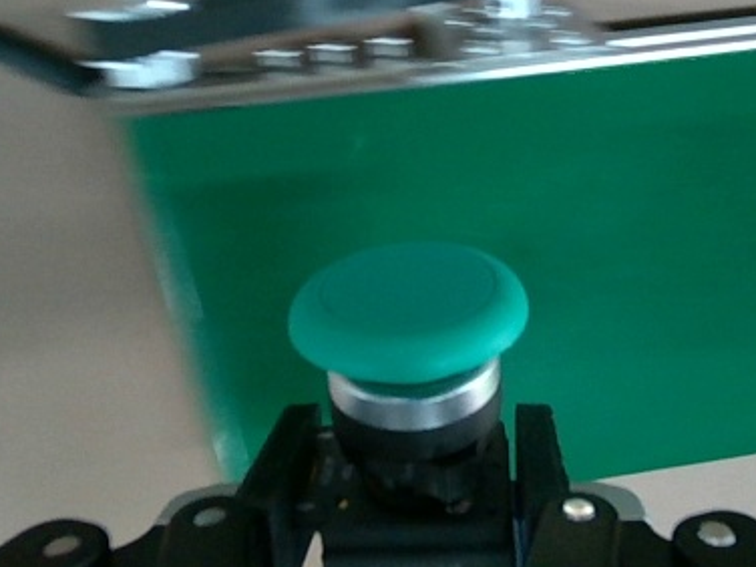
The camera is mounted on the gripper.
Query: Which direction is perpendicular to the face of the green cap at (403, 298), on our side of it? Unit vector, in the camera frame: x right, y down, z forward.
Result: x=-0.10, y=-0.86, z=-0.50
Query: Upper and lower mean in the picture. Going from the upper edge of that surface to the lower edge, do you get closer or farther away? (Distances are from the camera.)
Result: closer
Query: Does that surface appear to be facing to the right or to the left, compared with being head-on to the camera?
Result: left
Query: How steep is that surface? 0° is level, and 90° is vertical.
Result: 87°
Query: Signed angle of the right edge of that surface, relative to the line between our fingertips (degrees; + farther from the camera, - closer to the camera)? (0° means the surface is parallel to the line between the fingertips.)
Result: -2
